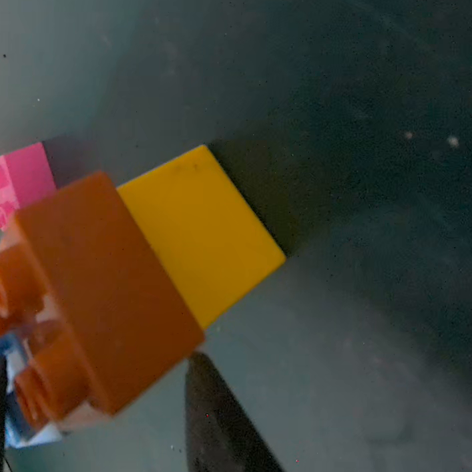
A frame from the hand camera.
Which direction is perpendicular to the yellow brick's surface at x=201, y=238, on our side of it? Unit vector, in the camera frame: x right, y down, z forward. (0.46, -0.36, -0.81)
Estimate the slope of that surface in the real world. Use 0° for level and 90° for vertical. 82°
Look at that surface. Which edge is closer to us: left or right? The left edge
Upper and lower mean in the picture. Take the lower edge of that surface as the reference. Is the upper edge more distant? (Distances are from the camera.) Yes
